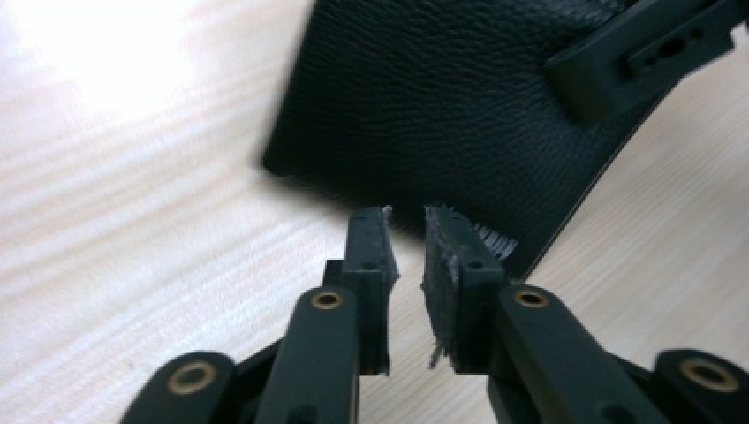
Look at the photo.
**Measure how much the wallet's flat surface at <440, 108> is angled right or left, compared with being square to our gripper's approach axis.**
10° left

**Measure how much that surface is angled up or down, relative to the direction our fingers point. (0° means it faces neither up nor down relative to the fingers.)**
5° down

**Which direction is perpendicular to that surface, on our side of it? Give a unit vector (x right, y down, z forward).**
x=-0.17, y=0.38, z=-0.91

